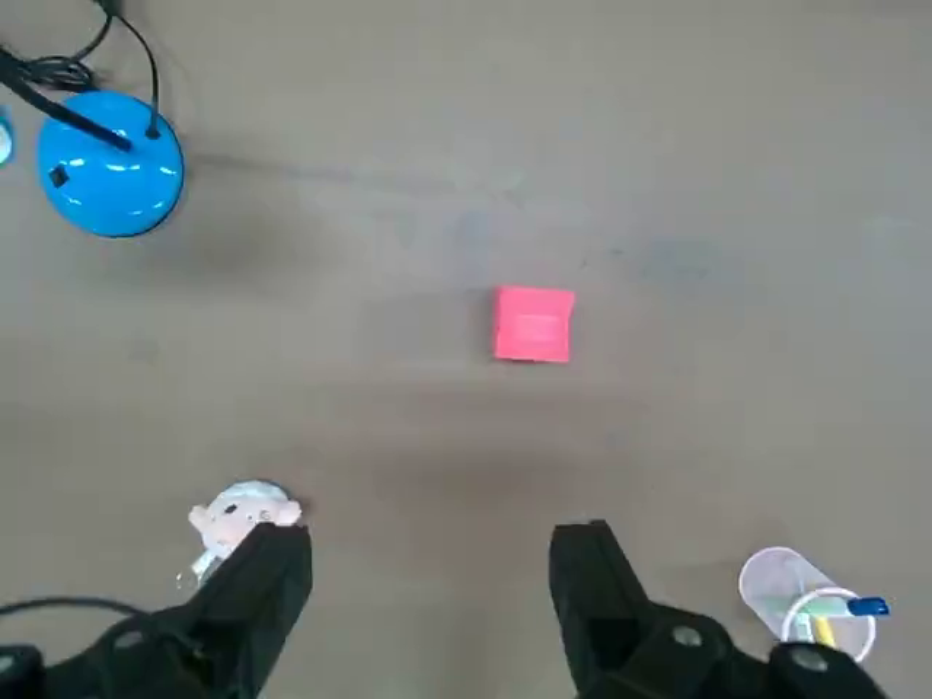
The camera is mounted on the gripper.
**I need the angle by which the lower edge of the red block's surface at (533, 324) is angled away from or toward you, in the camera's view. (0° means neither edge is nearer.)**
1° away from me.

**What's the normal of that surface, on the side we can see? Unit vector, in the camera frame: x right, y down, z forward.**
[0.01, 0.06, -1.00]

